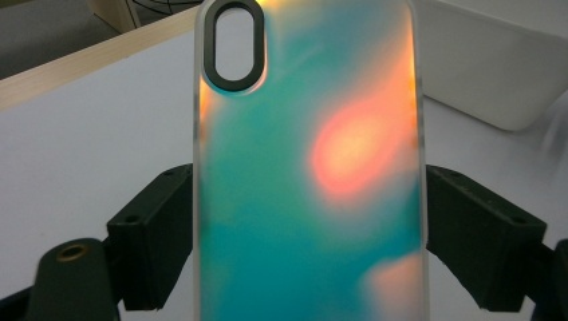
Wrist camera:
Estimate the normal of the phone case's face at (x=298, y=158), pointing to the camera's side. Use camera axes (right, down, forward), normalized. [0.01, -0.06, -1.00]
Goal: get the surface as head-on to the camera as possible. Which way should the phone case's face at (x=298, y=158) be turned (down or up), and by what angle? turn it down by 4°
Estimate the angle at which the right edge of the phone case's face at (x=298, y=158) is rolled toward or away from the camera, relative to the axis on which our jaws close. away by 1°
